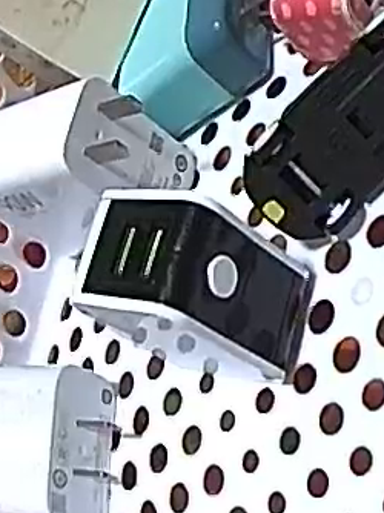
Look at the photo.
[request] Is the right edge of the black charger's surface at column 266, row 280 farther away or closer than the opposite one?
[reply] Farther away.
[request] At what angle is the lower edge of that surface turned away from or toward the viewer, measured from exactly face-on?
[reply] 2 degrees away from the viewer.
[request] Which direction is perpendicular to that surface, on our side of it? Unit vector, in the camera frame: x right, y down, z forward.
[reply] (0.60, 0.02, -0.80)
